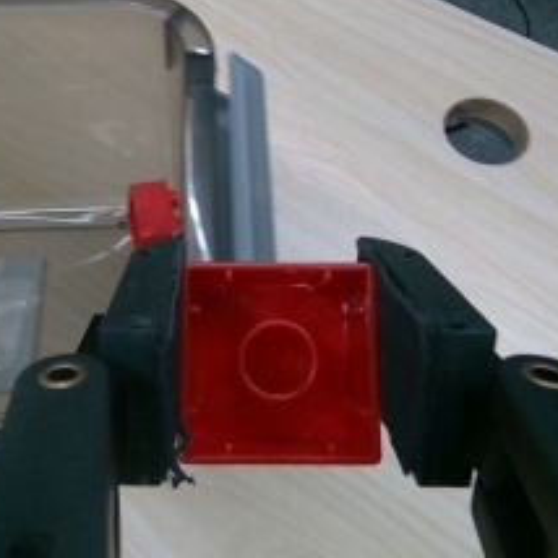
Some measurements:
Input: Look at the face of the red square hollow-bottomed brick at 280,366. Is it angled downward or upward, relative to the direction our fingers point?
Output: upward
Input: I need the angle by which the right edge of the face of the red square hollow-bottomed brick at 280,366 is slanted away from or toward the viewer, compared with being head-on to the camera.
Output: 3° away from the viewer
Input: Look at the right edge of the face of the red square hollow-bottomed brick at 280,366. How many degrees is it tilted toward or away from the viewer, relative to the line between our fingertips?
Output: 3° toward the viewer
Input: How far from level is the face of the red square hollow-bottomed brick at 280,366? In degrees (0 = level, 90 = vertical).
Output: 15°
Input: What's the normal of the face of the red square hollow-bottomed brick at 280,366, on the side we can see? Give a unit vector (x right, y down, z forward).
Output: x=0.05, y=-0.15, z=-0.99
